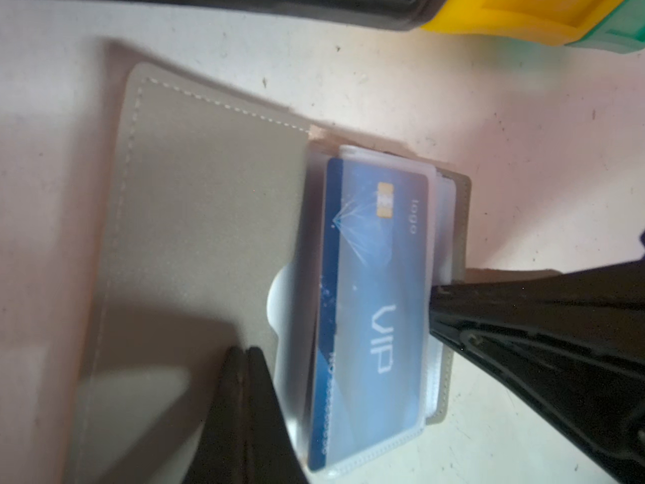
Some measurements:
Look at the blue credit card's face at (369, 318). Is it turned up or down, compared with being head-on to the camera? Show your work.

Normal (right, down, forward): x=0.70, y=0.15, z=-0.70
Result: Down.

